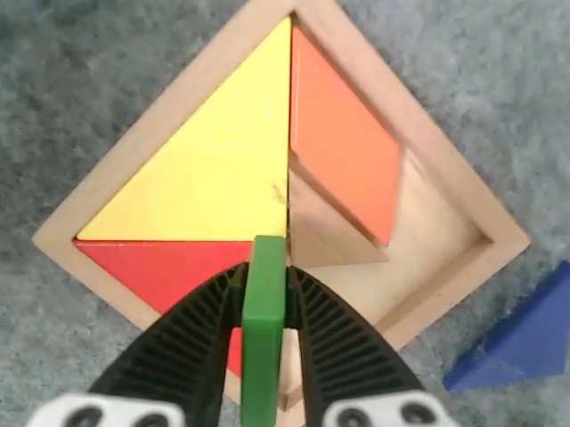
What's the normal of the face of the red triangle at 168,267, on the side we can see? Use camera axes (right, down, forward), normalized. (0.08, 0.32, -0.94)
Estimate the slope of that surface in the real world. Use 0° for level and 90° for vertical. 4°
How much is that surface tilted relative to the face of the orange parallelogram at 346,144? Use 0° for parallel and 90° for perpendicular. 3°
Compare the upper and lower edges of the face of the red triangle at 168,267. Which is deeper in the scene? the lower edge
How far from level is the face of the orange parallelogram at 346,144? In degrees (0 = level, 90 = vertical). 4°
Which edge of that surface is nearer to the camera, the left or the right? the left edge
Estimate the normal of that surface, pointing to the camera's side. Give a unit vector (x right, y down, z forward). (0.12, 0.28, -0.95)
